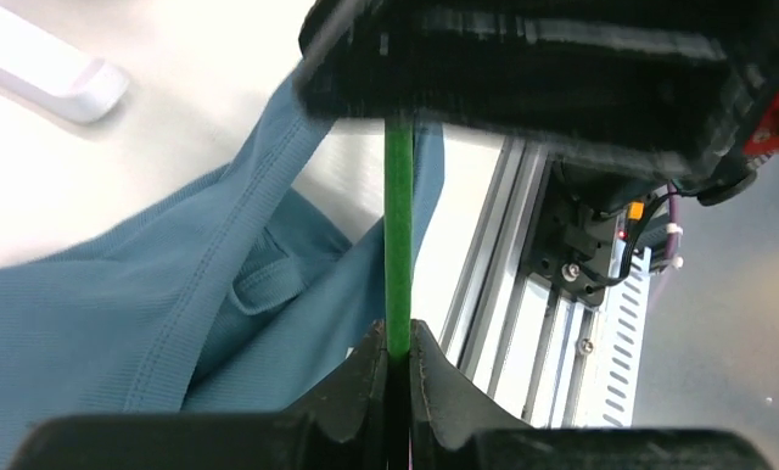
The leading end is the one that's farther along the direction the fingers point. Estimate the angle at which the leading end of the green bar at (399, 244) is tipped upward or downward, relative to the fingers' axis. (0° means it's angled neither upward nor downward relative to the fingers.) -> 49 degrees up
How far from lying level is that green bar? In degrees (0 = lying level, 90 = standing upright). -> 24 degrees
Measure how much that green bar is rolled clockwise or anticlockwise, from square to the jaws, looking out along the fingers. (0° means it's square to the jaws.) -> 0 degrees
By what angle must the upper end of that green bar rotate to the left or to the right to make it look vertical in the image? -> turn it 1 degree right
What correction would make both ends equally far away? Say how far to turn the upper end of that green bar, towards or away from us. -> turn it 6 degrees away from us
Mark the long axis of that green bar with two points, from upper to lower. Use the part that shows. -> (398, 122) and (400, 363)
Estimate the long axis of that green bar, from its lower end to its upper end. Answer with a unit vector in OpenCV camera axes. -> (-0.01, -1.00, -0.08)
